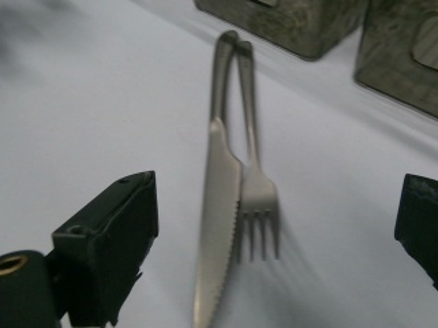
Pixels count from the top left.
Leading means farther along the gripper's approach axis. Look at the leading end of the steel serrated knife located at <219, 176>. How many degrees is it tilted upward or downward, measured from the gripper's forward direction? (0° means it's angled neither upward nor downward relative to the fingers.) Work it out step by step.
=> Ends: upper <221, 30>; lower <216, 327>
Axis, lower to upper (right, down, forward): (0.01, -0.80, 0.60)
Fingers: (0.08, -0.31, 0.95)
Result: Up by 35°
